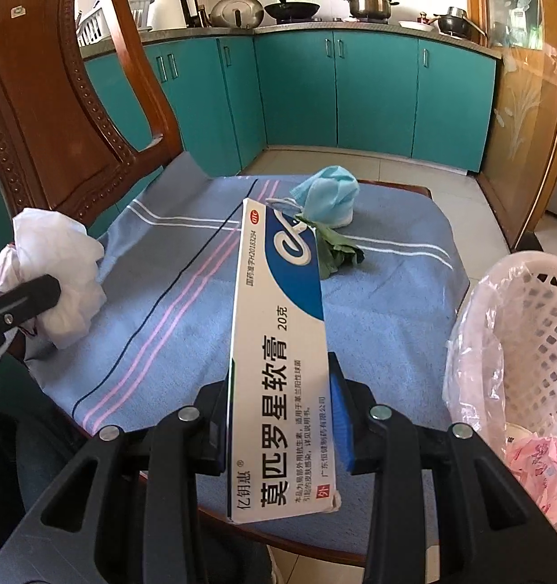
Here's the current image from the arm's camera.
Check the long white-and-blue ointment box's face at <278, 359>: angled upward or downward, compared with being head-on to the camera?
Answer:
Upward
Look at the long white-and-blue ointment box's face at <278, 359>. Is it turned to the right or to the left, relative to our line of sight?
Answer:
To the right
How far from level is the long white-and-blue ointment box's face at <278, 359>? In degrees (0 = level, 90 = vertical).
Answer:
39°
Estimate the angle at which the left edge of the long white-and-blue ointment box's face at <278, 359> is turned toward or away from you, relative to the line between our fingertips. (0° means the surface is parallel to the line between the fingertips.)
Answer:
Toward me by 30°
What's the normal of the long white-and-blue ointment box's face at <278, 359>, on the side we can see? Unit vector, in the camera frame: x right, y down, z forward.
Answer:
[0.48, -0.44, -0.76]
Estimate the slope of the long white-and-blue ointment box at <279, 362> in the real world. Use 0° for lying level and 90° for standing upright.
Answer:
12°
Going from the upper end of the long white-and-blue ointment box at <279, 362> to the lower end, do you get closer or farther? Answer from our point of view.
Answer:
Closer
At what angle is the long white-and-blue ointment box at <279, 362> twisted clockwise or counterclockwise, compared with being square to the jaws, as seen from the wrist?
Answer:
Counterclockwise by 3°
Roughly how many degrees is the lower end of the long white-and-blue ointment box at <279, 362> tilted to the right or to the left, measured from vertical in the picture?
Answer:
To the right by 2°
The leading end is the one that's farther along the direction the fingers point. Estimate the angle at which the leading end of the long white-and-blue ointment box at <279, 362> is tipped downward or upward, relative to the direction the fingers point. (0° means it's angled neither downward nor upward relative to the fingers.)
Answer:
Upward by 46°
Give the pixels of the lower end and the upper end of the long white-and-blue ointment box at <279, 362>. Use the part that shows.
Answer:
<286, 523> and <275, 197>
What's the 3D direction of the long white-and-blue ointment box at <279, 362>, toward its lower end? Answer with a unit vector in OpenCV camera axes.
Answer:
[0.03, 0.87, -0.48]
